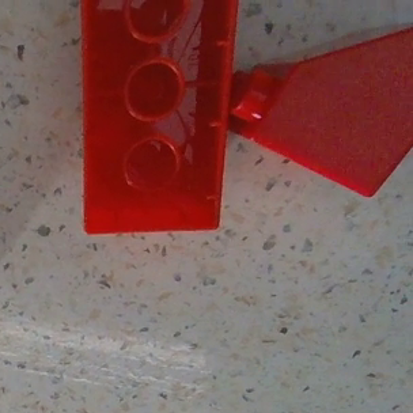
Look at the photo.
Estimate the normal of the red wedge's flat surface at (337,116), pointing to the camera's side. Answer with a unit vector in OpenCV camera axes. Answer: [0.17, 0.22, -0.96]
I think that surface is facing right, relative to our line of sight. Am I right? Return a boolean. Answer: True
